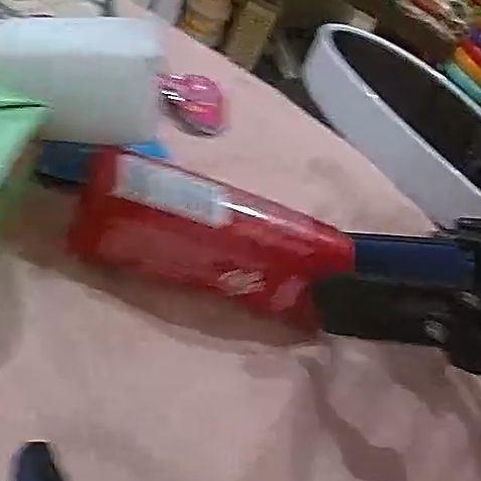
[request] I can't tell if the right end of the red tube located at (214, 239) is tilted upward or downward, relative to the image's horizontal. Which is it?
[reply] downward
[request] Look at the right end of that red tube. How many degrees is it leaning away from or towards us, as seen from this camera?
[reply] 23 degrees away from us
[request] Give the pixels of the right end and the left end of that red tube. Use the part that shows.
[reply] (350, 282) and (76, 202)
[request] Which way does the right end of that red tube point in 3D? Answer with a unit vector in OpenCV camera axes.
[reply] x=0.88, y=0.24, z=0.41
